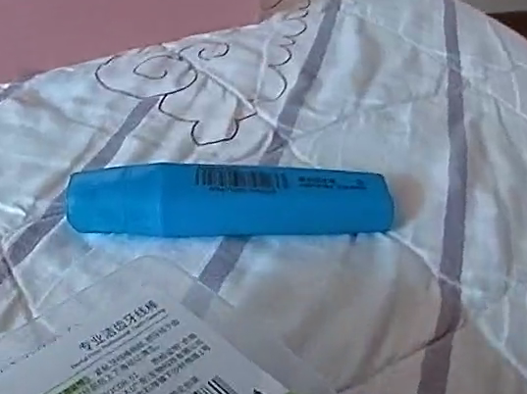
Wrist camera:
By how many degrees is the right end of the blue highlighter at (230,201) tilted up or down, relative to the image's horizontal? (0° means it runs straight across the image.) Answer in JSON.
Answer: {"direction": "down", "degrees": 1}
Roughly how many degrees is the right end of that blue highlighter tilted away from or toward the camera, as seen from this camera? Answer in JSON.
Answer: {"direction": "away", "degrees": 5}
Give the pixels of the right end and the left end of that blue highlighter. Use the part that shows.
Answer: (394,207) and (66,199)
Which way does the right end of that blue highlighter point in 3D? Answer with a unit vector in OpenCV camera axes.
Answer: [0.99, 0.02, 0.13]
